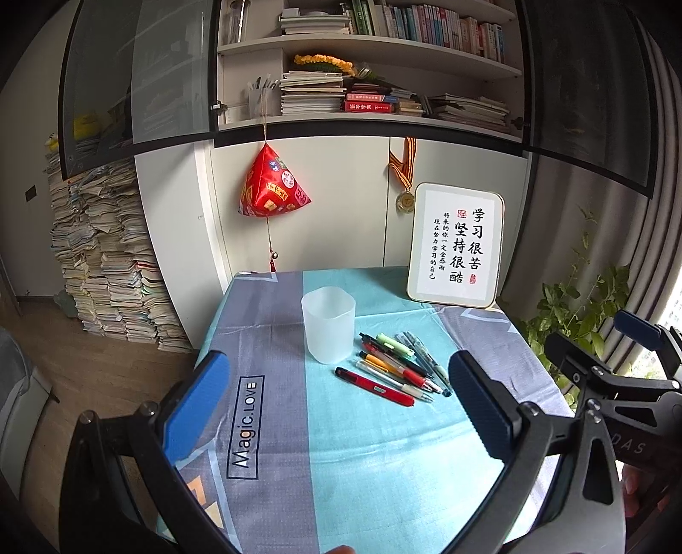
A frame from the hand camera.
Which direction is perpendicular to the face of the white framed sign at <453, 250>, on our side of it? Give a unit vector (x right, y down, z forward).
[-0.22, 0.10, -0.97]
